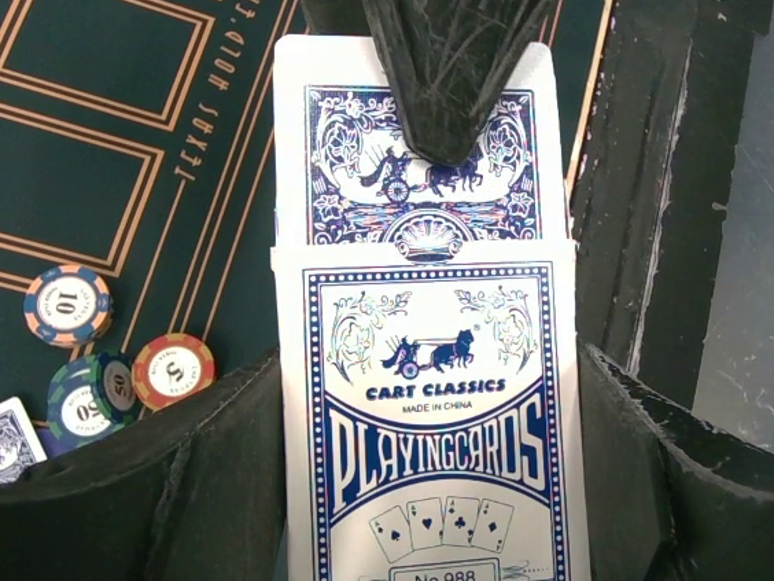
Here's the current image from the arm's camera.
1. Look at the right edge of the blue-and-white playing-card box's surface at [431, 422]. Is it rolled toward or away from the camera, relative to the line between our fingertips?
away
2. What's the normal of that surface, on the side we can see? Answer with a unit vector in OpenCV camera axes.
x=0.02, y=-0.05, z=-1.00
